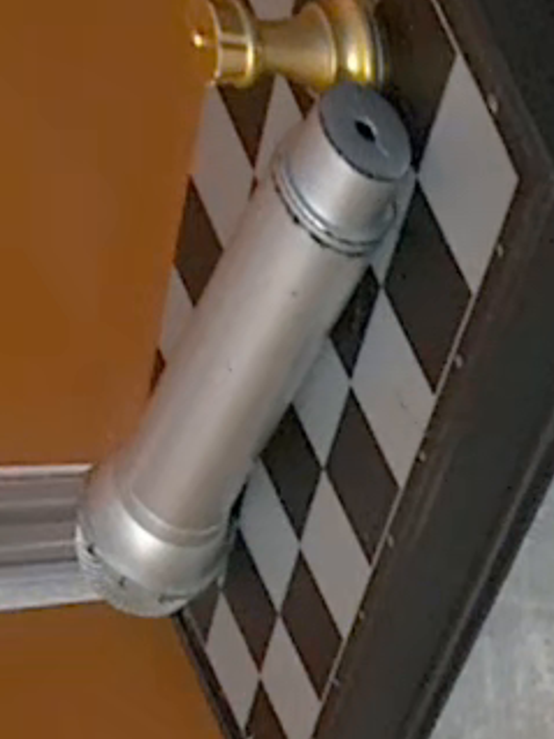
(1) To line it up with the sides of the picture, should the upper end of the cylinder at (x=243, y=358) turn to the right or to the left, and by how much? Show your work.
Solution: Ends: upper (x=380, y=95); lower (x=114, y=605)
Result: turn it left by 27 deg
